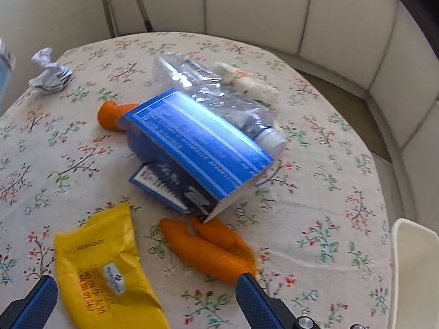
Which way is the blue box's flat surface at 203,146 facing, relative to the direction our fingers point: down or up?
Up

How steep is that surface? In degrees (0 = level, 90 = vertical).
2°

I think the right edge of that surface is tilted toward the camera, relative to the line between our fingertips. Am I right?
Yes

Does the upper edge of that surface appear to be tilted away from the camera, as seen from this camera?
Yes

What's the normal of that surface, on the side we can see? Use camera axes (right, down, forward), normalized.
x=0.14, y=-0.56, z=-0.82

